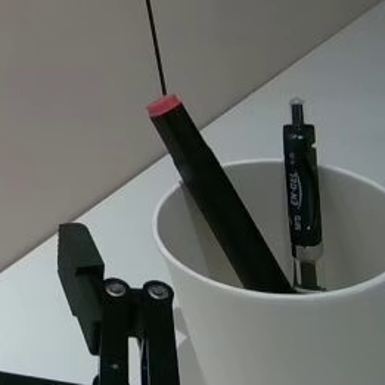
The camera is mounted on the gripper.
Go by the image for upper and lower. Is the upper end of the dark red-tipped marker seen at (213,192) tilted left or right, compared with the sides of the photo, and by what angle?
30 deg left.

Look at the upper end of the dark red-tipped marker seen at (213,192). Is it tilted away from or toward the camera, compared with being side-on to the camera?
Toward.

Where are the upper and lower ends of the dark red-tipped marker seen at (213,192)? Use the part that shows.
(159,99) and (274,298)

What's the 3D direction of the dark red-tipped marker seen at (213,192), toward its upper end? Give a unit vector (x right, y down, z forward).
[-0.43, -0.86, -0.26]

